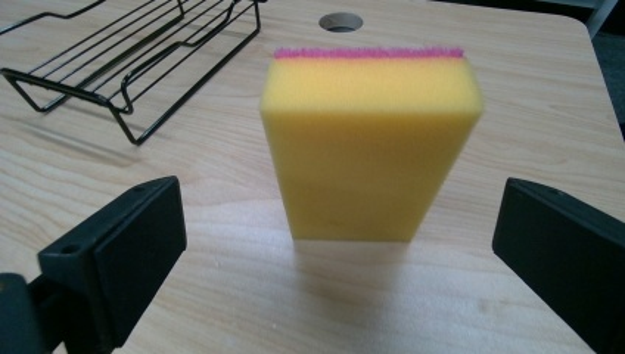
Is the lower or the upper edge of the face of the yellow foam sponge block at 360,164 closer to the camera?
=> upper
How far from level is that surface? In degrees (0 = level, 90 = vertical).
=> 83 degrees
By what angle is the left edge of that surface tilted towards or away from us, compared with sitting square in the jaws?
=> 3 degrees away
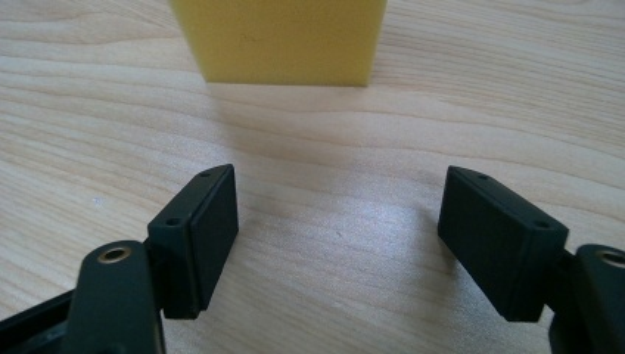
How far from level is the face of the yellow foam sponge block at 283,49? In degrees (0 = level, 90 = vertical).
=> 84 degrees
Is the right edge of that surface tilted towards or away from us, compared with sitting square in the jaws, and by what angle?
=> 2 degrees towards
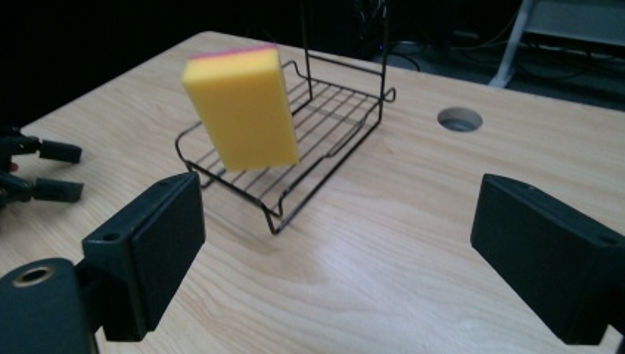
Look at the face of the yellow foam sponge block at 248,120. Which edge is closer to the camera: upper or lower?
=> upper
